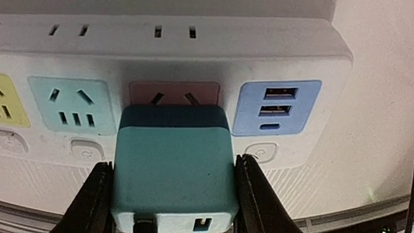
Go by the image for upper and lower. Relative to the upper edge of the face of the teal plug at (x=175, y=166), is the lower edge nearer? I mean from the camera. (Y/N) Y
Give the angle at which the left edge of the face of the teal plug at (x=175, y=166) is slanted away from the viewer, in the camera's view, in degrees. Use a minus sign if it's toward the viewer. -2
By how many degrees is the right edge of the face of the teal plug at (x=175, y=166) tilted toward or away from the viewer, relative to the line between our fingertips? 2 deg away
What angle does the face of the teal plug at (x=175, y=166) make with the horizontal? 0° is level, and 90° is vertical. 89 deg
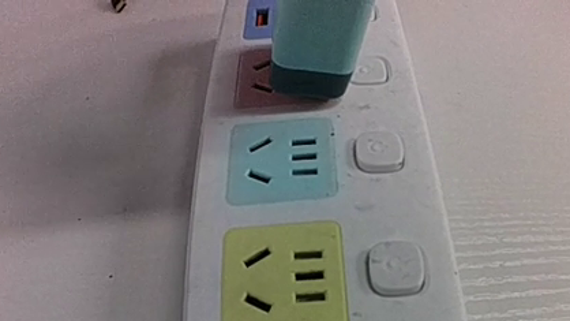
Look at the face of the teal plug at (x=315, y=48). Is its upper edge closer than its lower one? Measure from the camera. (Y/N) Y
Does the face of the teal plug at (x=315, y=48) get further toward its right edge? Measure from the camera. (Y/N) N
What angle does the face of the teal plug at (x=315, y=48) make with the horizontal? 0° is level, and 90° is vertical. 77 deg
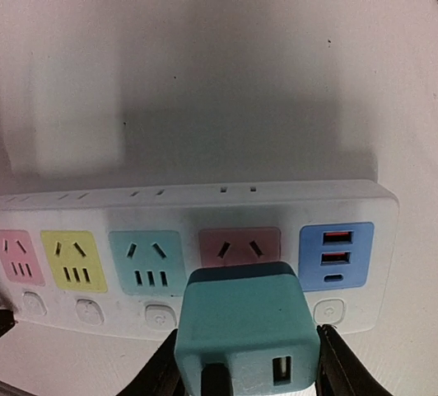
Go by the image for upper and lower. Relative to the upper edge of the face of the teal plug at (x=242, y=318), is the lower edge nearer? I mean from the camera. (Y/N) Y
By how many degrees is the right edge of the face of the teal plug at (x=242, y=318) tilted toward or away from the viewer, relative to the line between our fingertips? 1 deg toward
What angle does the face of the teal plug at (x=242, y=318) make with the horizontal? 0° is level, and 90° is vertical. 86 deg
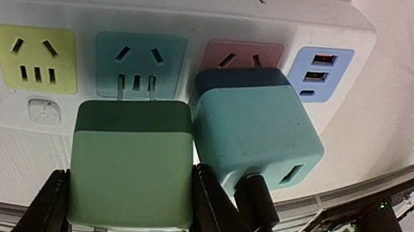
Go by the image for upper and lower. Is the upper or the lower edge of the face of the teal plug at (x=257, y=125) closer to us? lower
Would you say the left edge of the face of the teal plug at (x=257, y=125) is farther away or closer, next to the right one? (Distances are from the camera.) closer
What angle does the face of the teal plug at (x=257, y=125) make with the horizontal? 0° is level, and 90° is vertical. 83 deg
